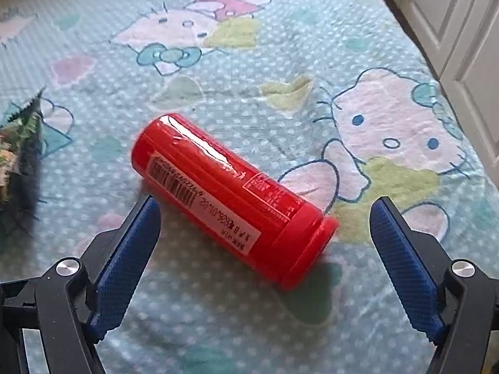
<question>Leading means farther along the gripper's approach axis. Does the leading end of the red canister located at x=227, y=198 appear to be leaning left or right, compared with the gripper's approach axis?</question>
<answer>left</answer>
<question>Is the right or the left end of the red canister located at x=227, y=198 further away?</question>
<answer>left</answer>
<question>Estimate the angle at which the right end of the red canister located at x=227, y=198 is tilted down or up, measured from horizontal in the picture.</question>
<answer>down by 37 deg</answer>
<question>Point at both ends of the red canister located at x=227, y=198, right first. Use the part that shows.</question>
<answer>x=316, y=261 and x=141, y=130</answer>
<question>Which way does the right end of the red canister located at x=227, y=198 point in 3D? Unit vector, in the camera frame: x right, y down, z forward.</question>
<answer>[0.78, 0.55, -0.29]</answer>
